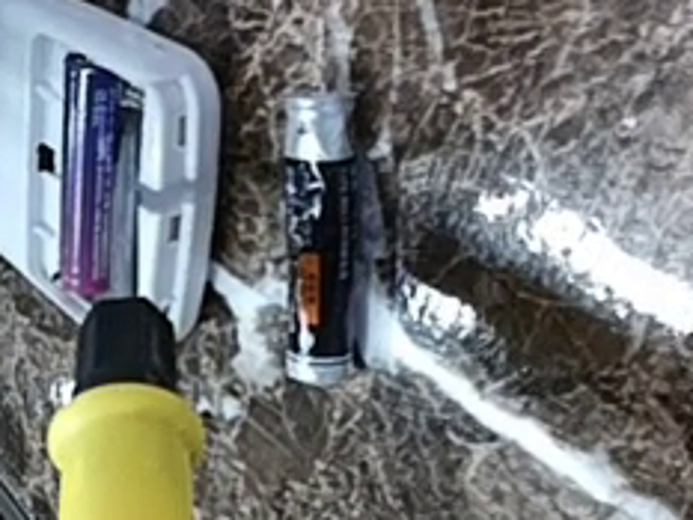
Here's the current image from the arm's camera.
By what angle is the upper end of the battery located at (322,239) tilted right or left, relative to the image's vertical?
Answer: 1 deg left
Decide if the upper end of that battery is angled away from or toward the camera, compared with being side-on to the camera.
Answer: toward
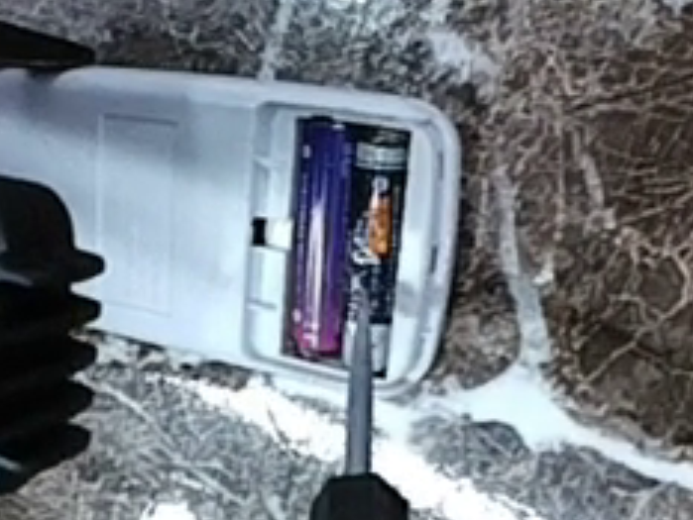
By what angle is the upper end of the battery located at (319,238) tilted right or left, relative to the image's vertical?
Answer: 3 deg right
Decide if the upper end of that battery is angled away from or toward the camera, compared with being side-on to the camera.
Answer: toward
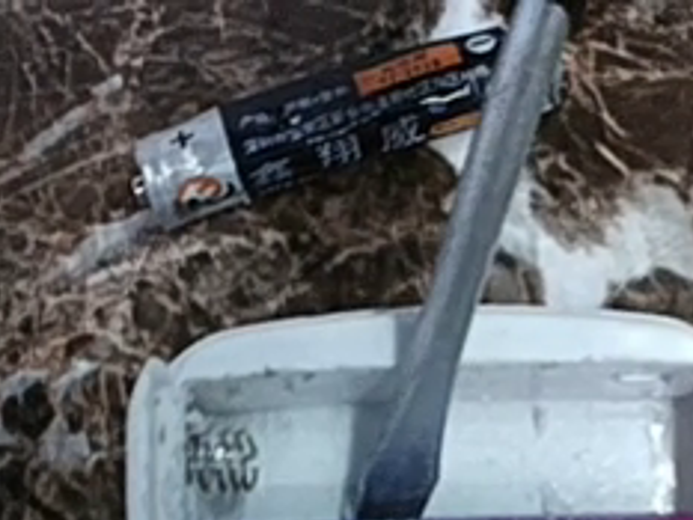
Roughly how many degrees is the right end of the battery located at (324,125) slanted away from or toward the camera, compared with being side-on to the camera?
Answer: 1 deg away
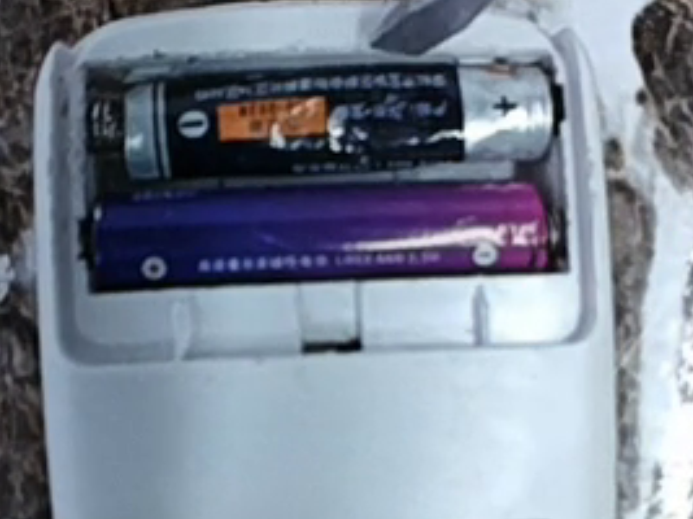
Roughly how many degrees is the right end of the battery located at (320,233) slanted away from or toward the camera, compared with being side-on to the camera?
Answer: 4 deg away
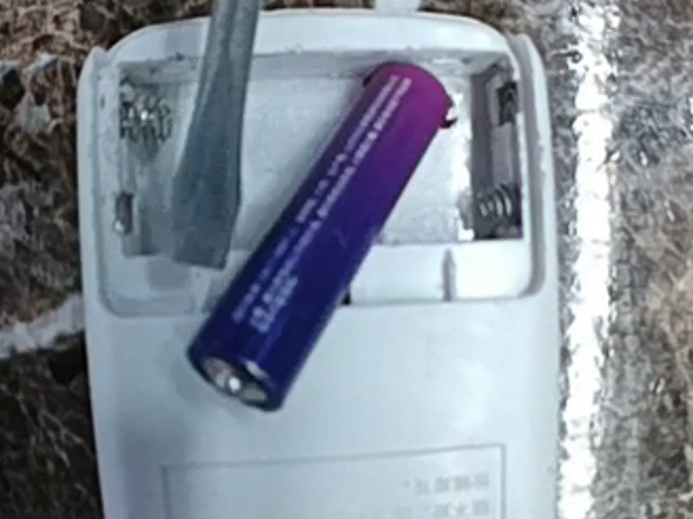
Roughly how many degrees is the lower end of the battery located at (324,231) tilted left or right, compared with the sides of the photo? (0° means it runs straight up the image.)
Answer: 32 deg left
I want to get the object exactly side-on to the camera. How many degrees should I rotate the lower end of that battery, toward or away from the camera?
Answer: turn it 16 deg away from the camera
